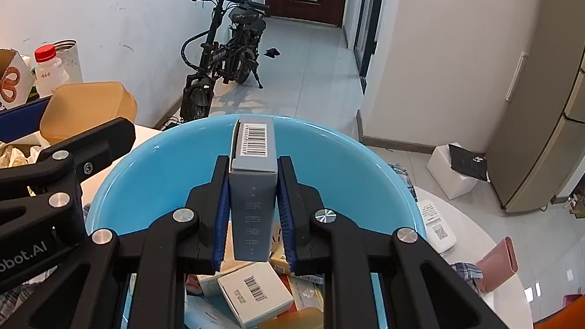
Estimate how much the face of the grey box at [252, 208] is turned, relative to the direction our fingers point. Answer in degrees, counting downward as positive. 9
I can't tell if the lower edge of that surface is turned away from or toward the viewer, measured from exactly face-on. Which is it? Away from the viewer.
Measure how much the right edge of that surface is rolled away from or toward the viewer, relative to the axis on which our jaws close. 0°.
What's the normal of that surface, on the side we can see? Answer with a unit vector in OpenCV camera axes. x=0.12, y=0.63, z=-0.76
